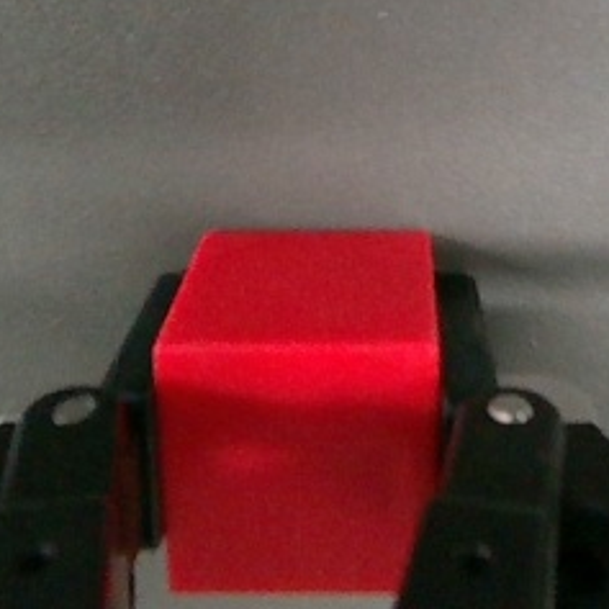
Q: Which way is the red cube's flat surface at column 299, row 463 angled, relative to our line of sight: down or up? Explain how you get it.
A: Normal (right, down, forward): x=-0.06, y=0.45, z=-0.89
Result: Down.
